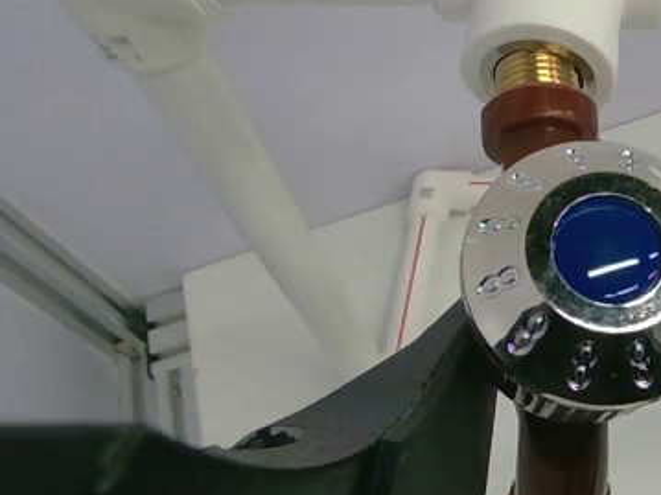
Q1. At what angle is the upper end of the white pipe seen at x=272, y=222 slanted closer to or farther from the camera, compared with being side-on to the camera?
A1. 54° closer.

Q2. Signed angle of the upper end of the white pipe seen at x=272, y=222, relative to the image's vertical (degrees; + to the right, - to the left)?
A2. -31

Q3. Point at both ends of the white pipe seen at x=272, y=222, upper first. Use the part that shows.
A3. x=174, y=60 and x=362, y=371

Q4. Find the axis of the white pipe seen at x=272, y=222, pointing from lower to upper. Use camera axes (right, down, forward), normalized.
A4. x=-0.26, y=-0.53, z=-0.81

